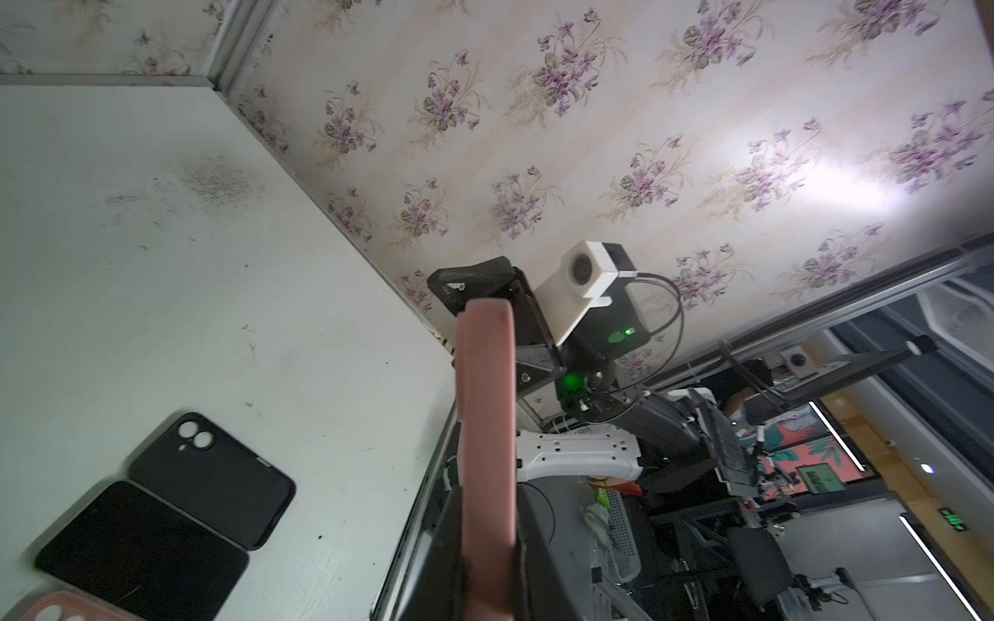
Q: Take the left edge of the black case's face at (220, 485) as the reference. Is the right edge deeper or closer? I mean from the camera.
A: Deeper.
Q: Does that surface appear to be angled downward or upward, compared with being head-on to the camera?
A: Upward.
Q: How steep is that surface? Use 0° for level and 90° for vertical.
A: 1 degree.
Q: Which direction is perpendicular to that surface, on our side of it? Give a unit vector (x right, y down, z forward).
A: x=0.76, y=-0.48, z=-0.44
